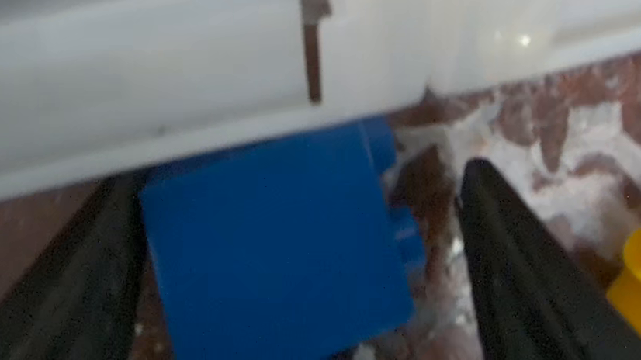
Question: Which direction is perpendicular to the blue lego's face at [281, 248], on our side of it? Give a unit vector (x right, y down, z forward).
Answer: x=0.09, y=0.31, z=-0.95

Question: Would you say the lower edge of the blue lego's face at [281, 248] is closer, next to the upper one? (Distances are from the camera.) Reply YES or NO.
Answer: NO

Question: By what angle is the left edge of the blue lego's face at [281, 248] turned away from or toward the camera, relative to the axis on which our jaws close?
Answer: Toward the camera by 3°

